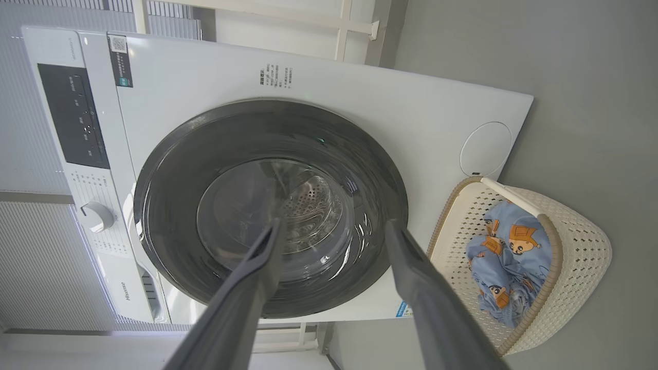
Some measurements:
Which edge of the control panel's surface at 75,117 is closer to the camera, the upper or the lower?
The upper edge
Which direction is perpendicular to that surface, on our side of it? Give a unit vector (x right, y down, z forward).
x=0.01, y=0.38, z=-0.93
